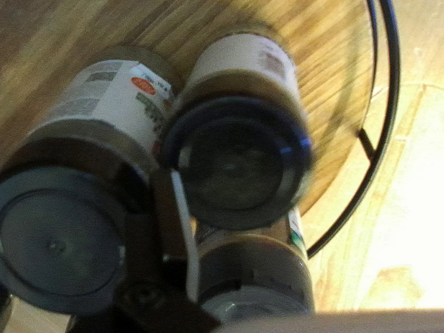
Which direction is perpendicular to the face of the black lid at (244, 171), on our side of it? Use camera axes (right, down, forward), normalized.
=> (0.00, 0.36, -0.93)
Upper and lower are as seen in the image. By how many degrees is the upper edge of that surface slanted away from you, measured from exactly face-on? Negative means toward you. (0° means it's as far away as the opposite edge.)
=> -22
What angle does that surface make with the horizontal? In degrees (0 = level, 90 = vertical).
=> 6°.
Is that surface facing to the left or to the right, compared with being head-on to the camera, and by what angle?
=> Right by 2°.
